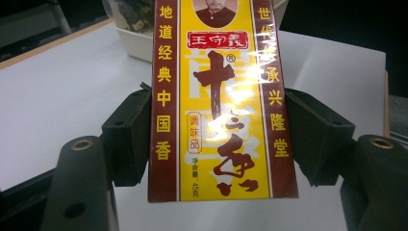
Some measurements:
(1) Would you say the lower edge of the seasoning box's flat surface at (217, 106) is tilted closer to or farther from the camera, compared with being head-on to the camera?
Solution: Closer
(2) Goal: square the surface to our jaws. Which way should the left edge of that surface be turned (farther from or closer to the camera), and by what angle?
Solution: Turn it 3° farther from the camera
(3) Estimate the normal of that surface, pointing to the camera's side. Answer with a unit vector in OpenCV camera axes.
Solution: [0.04, -0.24, -0.97]
